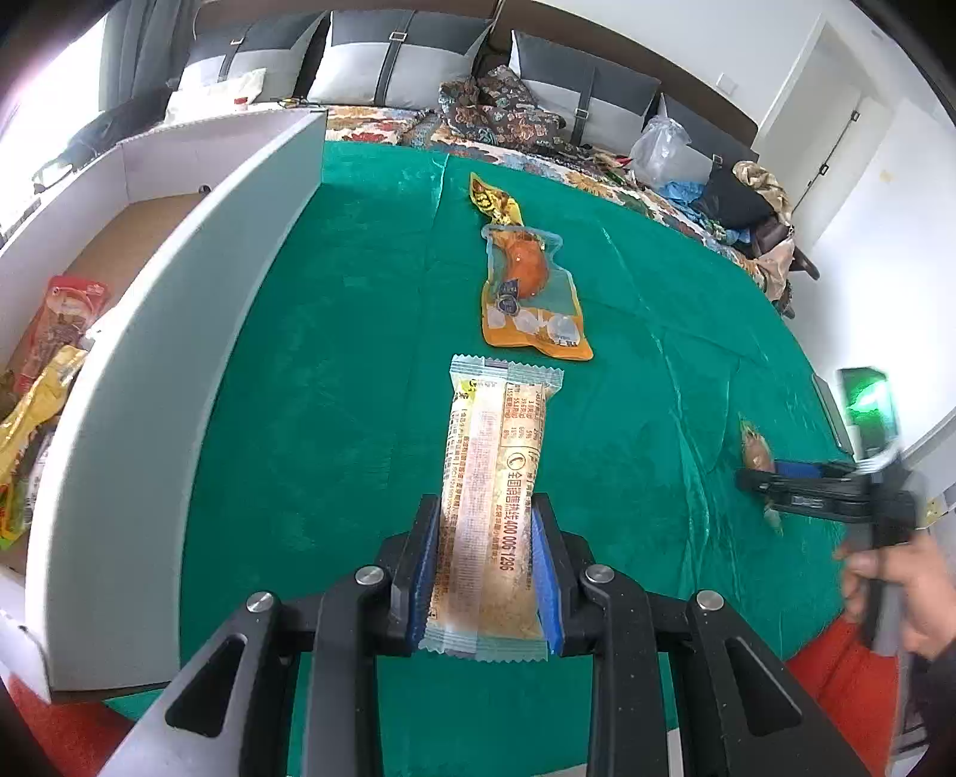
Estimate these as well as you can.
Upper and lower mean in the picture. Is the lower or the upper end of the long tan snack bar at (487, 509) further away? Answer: Upper.
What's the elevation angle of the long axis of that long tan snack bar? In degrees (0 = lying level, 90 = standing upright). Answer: 12 deg.
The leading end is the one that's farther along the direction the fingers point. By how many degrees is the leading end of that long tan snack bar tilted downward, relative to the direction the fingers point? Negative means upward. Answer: -52
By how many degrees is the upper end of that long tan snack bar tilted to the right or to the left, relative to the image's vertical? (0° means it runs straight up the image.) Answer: Right by 4 deg.
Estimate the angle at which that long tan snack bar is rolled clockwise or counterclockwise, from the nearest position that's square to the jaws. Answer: CW by 4 deg.
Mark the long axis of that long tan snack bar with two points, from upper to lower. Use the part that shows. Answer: (496, 357) and (477, 660)
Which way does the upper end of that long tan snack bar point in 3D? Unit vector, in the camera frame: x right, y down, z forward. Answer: (0.07, -0.90, 0.43)
